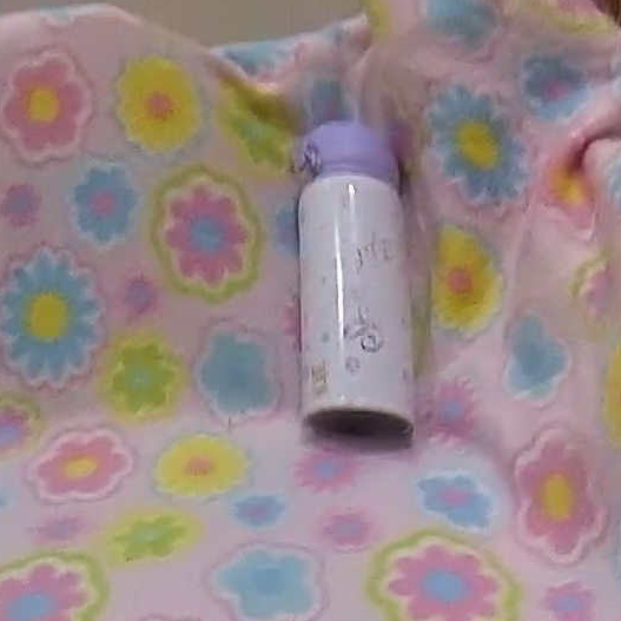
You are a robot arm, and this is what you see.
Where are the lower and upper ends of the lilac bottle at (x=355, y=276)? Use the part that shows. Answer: (x=355, y=434) and (x=346, y=121)
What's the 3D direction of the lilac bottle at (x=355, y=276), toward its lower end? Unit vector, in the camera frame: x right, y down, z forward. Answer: x=-0.03, y=0.91, z=-0.42
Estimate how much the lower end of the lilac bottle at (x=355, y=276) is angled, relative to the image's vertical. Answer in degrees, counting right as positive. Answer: 2
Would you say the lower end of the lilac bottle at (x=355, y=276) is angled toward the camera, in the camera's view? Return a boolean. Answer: True
